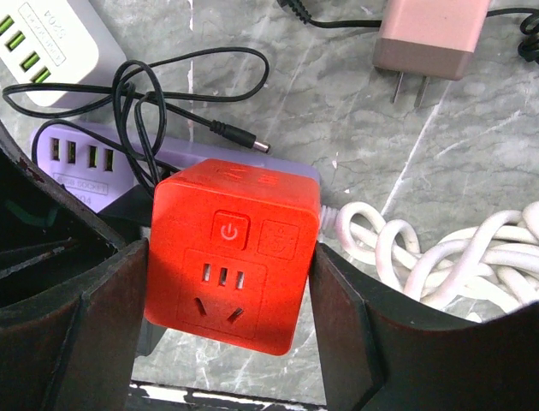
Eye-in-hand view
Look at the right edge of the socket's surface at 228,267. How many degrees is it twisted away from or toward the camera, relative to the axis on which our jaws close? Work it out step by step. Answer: Normal (right, down, forward): [-0.11, 0.22, -0.97]
Line between the fingertips: [1.00, 0.00, 0.06]
Result: 9 degrees toward
